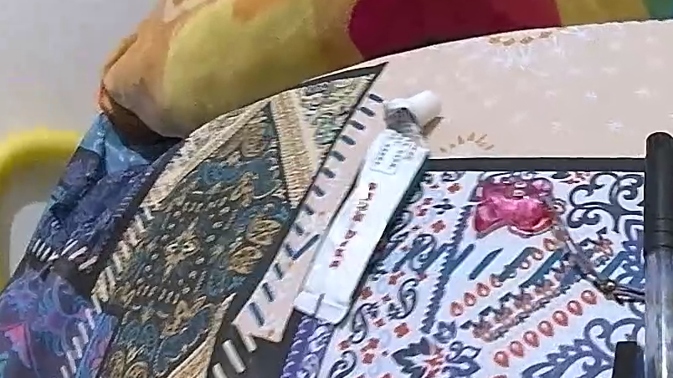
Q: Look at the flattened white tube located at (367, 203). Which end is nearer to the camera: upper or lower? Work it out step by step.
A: Ends: upper (427, 89); lower (318, 321)
Axis, lower to upper (right, down, forward): x=0.44, y=-0.82, z=0.37
Result: the lower end
